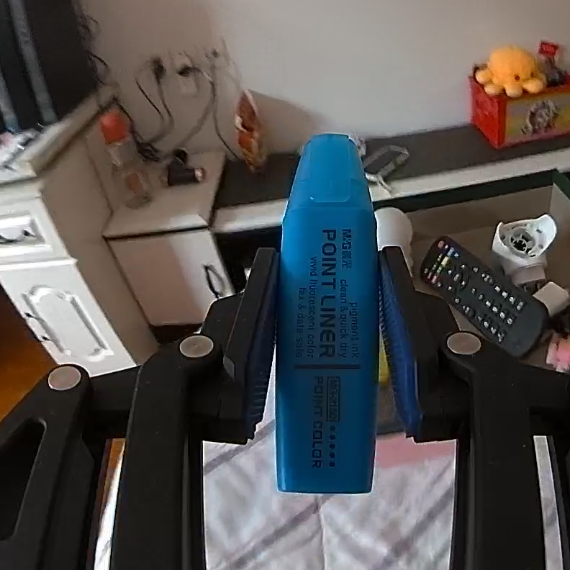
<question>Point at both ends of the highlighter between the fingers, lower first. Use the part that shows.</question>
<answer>(325,493) and (328,134)</answer>
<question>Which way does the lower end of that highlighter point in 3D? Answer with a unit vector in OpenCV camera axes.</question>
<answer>[-0.05, 0.95, -0.30]</answer>
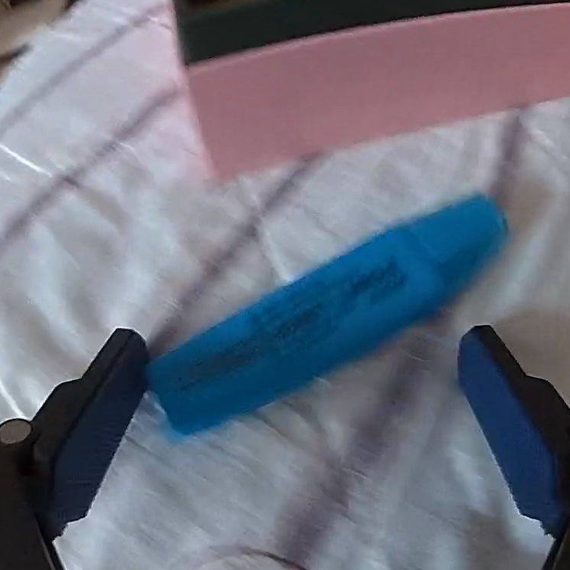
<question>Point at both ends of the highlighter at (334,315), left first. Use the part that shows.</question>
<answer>(161,406) and (501,211)</answer>
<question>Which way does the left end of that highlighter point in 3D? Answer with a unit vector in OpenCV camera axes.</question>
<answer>[-0.87, 0.47, -0.15]</answer>
